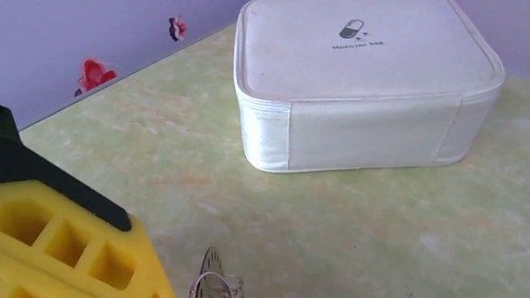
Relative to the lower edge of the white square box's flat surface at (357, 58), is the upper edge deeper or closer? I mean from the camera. deeper
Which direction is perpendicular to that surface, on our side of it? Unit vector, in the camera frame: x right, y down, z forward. (-0.04, -0.71, -0.71)
